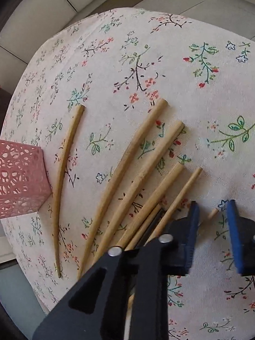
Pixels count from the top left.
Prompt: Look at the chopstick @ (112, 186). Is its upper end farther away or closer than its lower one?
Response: closer

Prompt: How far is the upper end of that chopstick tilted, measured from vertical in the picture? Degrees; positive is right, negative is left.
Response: 26

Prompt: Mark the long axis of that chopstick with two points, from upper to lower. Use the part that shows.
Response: (164, 100) and (79, 279)

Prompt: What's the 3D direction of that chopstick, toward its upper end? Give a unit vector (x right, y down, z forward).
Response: x=0.49, y=-0.84, z=-0.24

